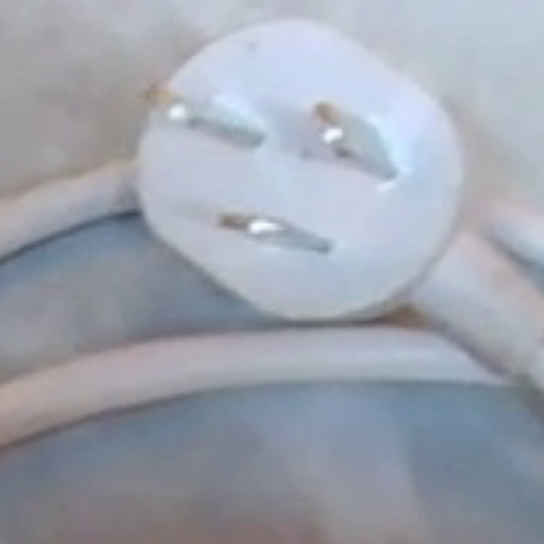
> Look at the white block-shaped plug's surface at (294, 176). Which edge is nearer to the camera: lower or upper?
the lower edge
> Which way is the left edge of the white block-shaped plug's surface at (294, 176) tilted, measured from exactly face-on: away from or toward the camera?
away from the camera
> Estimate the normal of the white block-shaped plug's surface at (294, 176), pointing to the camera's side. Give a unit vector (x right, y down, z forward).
(-0.16, -0.18, -0.97)
